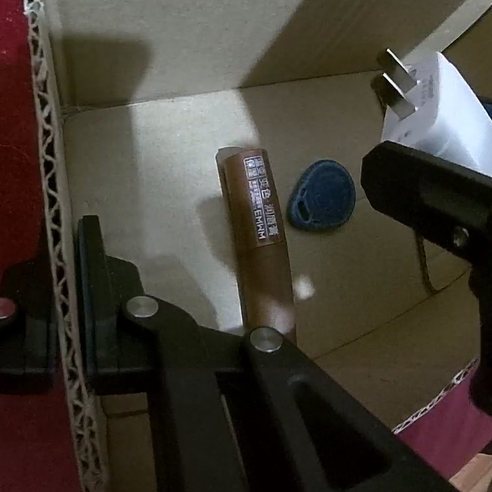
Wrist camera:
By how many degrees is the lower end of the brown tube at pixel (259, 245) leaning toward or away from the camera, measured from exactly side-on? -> away from the camera by 4°
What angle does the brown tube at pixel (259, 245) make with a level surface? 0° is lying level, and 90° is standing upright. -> 3°
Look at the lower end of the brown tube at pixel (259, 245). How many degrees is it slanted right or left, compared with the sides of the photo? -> right by 8°
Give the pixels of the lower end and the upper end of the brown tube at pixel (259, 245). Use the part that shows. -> (270, 347) and (240, 143)
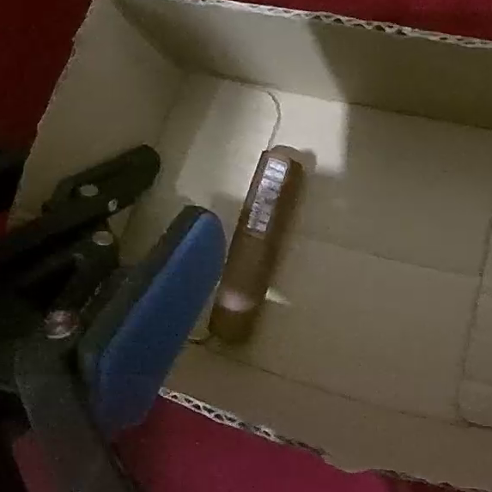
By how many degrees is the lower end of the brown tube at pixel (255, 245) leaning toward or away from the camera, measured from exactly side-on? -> away from the camera by 4°
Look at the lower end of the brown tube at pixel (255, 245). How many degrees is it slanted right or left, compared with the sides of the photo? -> left by 17°
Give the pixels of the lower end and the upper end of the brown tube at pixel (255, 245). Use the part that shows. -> (227, 342) and (287, 148)
